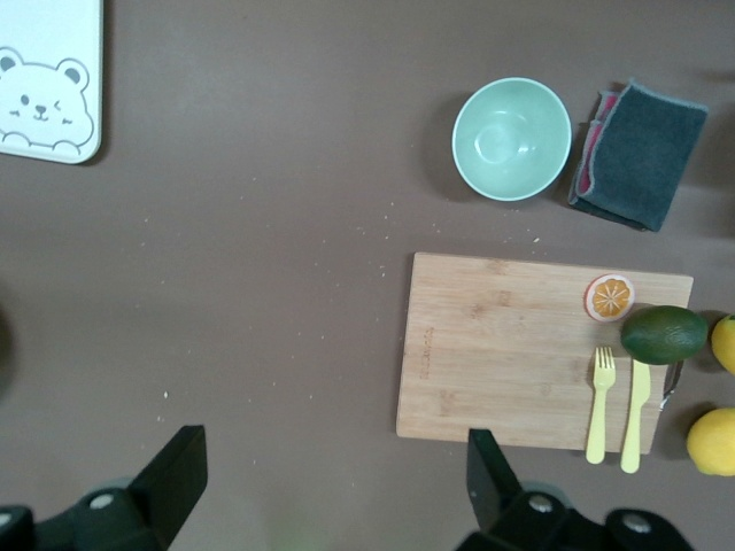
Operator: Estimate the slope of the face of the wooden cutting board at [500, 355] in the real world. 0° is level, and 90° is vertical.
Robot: 0 degrees
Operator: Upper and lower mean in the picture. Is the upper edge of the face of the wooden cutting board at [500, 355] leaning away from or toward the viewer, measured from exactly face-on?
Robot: Toward
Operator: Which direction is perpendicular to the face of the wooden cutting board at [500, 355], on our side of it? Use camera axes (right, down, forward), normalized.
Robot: [-0.02, 0.22, -0.98]
